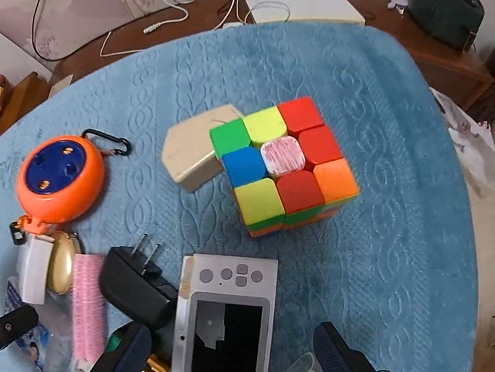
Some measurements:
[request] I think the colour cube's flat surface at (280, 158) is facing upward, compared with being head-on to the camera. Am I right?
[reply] Yes
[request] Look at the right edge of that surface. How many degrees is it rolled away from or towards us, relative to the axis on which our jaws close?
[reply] Towards by 9°
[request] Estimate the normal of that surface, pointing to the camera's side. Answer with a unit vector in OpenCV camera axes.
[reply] [-0.11, -0.30, -0.95]
